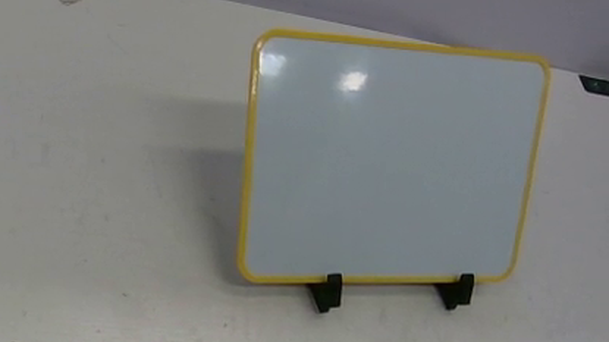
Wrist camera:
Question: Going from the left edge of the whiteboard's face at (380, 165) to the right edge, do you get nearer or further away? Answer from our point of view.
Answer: further away

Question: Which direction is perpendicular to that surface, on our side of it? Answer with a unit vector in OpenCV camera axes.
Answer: x=0.47, y=0.01, z=-0.89

